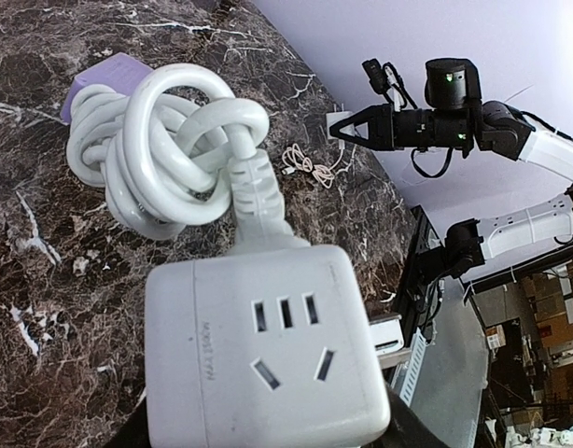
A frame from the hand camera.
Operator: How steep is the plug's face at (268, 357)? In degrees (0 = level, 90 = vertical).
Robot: 38°
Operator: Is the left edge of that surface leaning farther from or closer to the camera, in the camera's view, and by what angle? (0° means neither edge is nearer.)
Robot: closer to the camera by 1°
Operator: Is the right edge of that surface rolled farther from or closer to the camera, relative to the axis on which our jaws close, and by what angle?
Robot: farther from the camera by 3°
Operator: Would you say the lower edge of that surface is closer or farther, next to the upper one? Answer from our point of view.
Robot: closer
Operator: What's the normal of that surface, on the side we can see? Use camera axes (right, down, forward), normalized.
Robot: [0.06, -0.57, -0.82]
